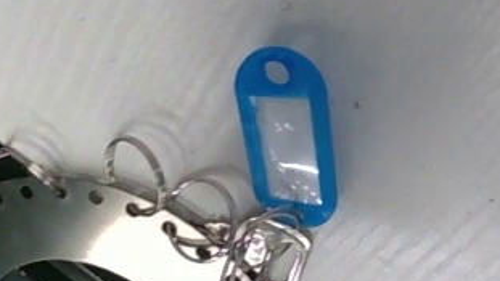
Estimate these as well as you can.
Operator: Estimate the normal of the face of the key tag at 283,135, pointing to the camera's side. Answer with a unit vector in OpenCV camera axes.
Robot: (-0.29, 0.51, -0.81)
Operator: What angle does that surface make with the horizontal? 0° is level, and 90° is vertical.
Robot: 13°.
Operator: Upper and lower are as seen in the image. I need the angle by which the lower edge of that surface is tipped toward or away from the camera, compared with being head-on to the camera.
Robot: 31° away.
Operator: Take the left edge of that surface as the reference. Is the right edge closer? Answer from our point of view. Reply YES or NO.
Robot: YES
